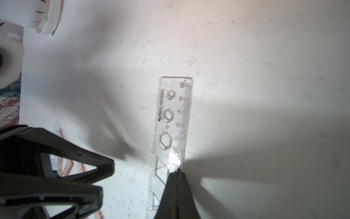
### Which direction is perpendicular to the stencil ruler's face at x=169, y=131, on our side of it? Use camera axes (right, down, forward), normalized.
[-0.47, 0.03, -0.88]

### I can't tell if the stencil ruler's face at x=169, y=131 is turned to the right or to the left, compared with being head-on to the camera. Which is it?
left

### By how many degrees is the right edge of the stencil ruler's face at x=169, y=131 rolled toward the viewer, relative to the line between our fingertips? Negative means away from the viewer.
28

